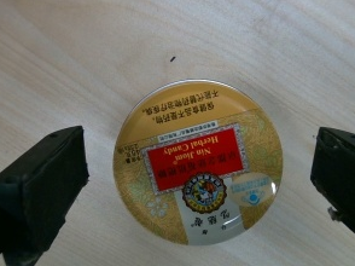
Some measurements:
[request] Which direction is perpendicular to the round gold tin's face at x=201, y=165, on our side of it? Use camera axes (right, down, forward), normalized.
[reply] x=0.01, y=0.19, z=-0.98
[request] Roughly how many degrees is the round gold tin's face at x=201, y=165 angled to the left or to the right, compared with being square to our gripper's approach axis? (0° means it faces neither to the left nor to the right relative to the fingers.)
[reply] to the left by 1°
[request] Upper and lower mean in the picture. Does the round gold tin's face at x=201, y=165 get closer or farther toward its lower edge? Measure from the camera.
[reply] farther
